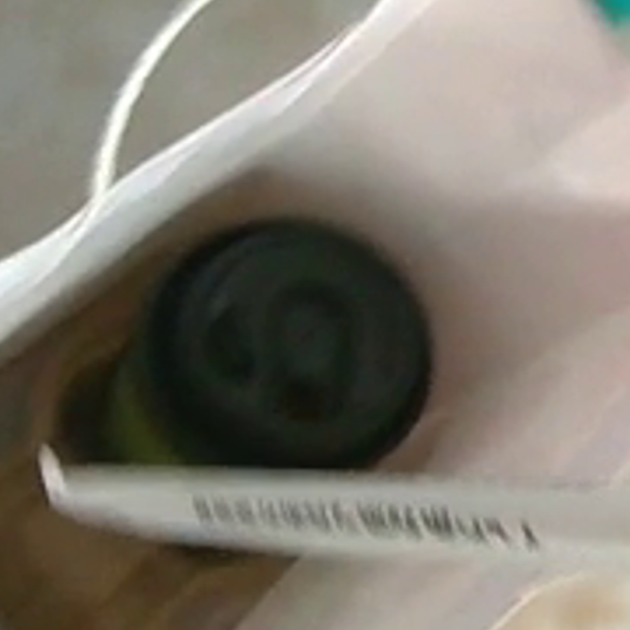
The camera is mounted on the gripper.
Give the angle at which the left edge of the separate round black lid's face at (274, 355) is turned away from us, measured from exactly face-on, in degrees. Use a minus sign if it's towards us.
-21
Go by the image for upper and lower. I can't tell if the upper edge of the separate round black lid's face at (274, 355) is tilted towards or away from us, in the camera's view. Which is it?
away
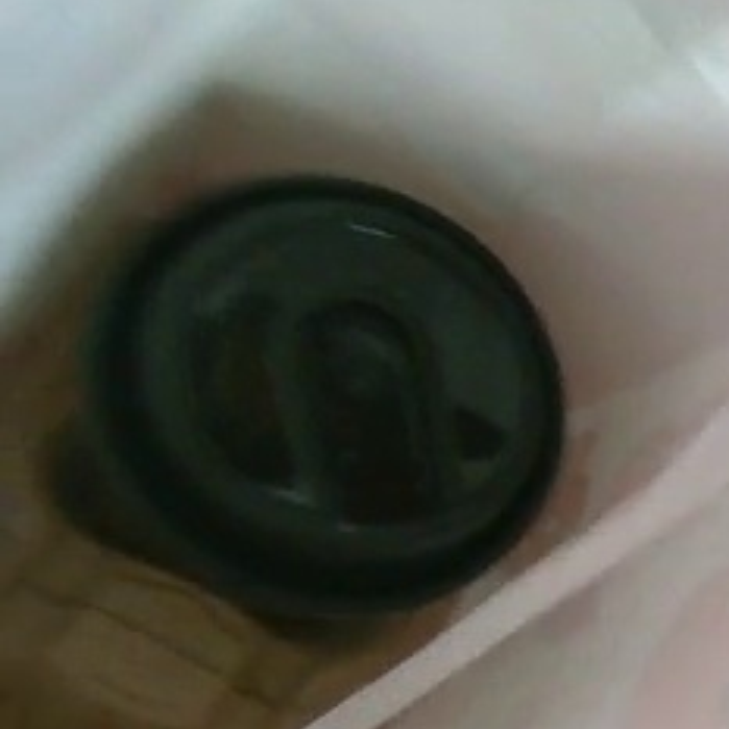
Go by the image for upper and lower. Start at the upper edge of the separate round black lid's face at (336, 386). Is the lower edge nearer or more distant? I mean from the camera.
nearer
